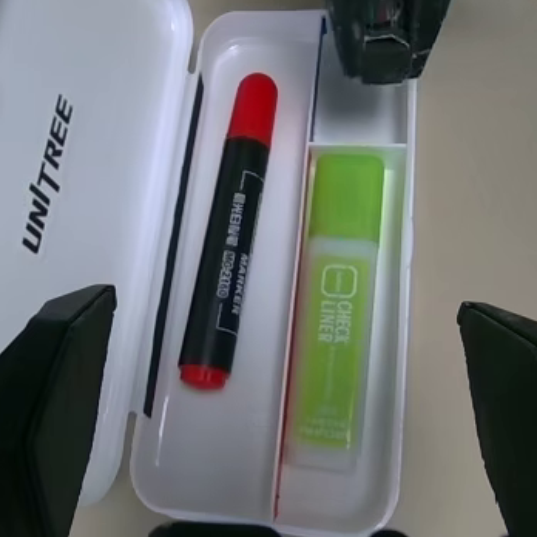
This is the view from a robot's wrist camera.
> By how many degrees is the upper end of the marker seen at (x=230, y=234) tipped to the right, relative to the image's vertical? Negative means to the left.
11
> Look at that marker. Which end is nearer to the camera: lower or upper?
lower
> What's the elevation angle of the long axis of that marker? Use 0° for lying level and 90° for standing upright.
0°
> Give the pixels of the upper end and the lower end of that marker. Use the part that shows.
(x=260, y=73) and (x=201, y=389)
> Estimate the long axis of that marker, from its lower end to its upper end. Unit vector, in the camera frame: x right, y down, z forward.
[0.15, -0.93, 0.34]
